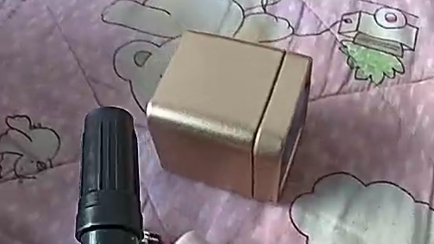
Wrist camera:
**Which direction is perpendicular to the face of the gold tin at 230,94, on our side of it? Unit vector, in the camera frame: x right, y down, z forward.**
[-0.09, -0.52, -0.85]

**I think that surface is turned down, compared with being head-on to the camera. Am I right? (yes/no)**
No

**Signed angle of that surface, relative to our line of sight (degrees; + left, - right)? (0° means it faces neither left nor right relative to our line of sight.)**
5

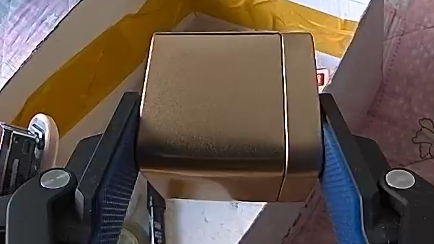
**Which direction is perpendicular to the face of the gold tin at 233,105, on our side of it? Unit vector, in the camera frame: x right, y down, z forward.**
[-0.09, -0.38, -0.92]

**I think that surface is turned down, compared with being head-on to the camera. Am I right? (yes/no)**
No

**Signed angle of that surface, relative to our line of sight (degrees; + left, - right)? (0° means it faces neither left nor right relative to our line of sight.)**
3

